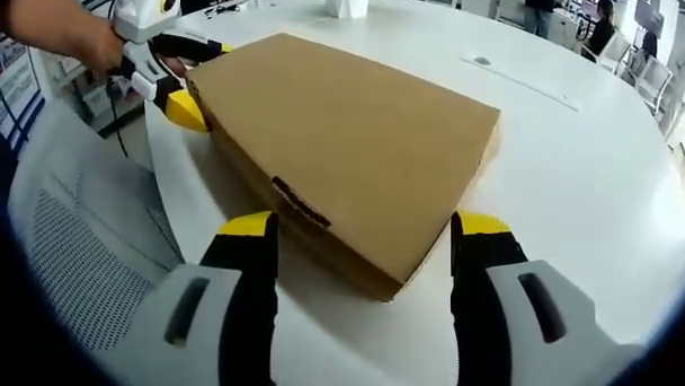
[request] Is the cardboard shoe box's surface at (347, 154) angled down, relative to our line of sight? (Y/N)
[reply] N
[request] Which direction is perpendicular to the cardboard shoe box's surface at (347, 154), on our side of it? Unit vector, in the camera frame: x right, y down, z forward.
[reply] x=-0.05, y=-0.55, z=-0.83
